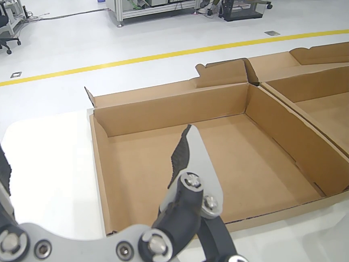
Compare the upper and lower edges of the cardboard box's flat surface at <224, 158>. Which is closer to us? The lower edge
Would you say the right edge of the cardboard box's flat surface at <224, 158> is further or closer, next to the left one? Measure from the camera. Further
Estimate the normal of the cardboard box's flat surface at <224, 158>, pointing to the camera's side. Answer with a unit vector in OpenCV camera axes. [0.12, -0.71, -0.70]
